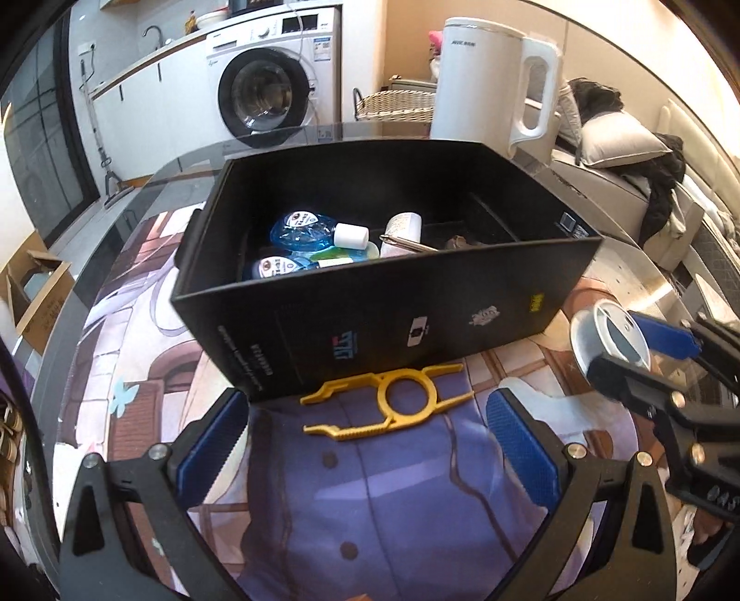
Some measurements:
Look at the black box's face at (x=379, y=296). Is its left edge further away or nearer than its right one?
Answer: nearer
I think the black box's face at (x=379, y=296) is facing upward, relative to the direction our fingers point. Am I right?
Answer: no
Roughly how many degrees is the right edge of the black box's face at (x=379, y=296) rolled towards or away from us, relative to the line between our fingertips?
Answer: 14 degrees away from us
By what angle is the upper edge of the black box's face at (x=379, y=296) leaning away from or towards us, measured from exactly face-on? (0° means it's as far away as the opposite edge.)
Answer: 47 degrees towards us
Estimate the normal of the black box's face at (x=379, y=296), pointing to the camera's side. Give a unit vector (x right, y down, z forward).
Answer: (0.25, 0.72, -0.65)
